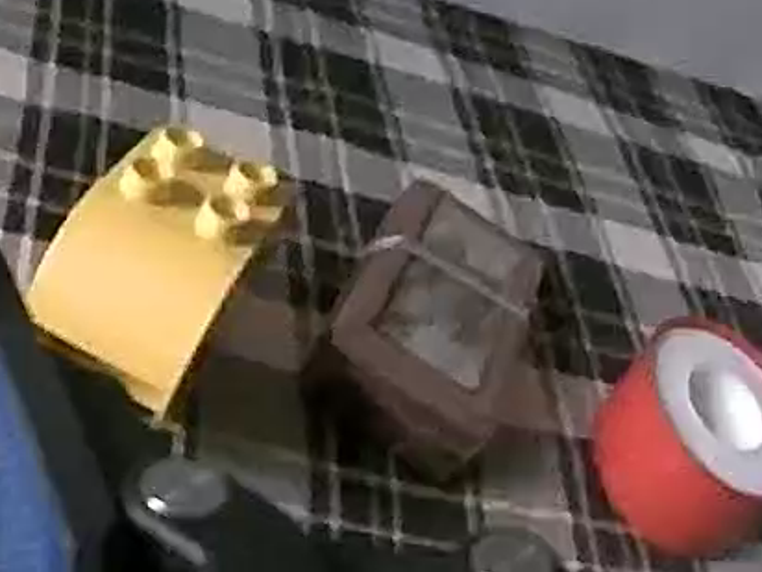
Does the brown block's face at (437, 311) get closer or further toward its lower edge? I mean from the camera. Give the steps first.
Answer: Normal (right, down, forward): x=0.46, y=-0.68, z=-0.58
Result: closer
